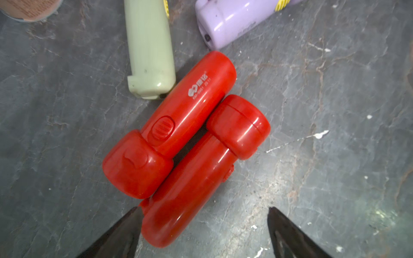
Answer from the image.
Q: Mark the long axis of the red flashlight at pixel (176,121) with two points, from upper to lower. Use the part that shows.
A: (229,59) and (118,189)
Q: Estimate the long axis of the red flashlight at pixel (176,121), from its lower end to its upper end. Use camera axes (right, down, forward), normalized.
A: [0.65, -0.75, 0.14]
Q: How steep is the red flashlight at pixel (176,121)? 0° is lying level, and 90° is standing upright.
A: 3°
